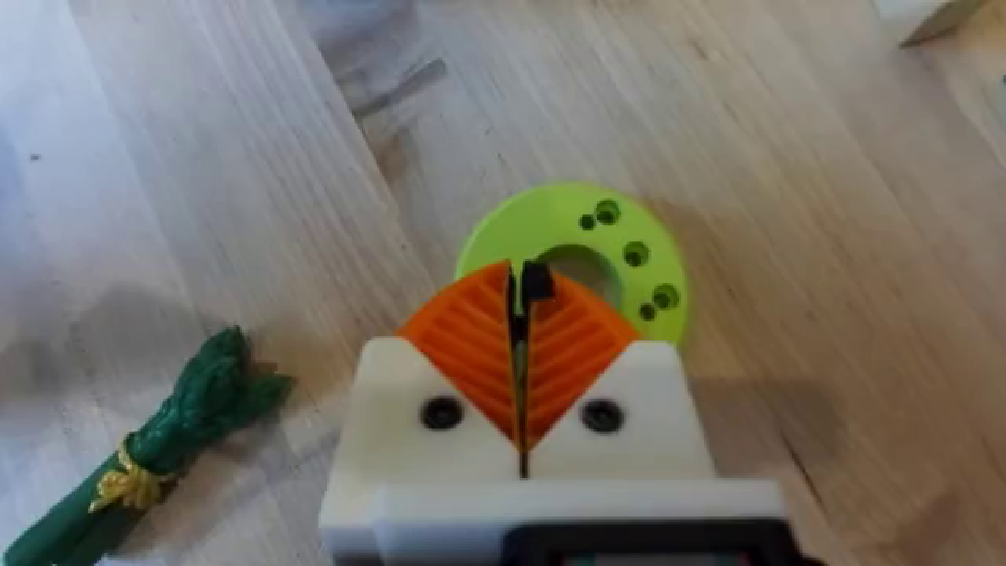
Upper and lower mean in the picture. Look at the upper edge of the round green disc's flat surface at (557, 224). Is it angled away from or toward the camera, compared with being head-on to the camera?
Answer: Away
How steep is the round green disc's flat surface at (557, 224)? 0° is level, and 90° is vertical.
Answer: 2°
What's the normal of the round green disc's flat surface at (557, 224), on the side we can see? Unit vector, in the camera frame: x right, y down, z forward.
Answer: [-0.03, -0.23, -0.97]
